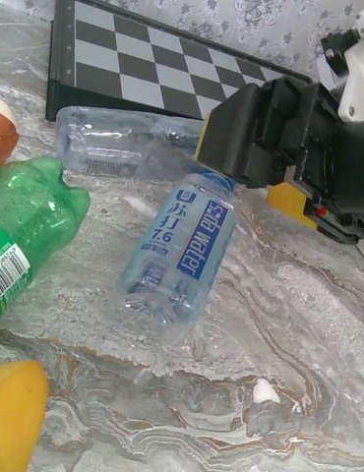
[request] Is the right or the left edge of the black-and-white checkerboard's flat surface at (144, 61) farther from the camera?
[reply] right
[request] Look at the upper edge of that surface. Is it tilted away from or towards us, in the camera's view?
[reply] away
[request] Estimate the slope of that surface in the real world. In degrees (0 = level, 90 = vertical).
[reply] 0 deg
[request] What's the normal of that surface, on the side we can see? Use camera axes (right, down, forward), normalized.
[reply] (0.35, -0.59, -0.73)
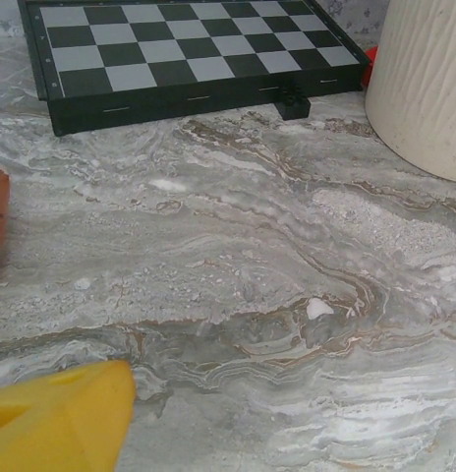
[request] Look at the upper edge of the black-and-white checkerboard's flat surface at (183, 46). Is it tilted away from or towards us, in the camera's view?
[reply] away
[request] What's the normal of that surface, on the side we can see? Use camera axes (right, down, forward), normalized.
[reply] (0.01, -0.58, -0.81)
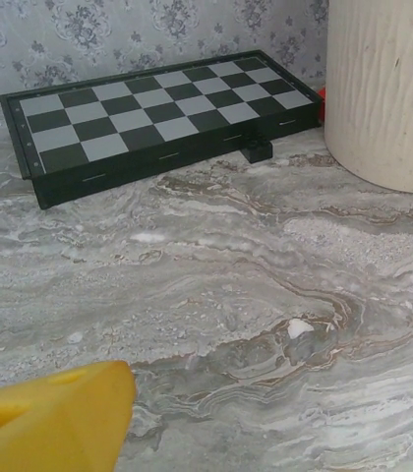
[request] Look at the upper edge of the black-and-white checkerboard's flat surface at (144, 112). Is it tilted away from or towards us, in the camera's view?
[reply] away
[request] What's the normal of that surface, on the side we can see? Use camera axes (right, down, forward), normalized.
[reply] (-0.12, -0.68, -0.72)
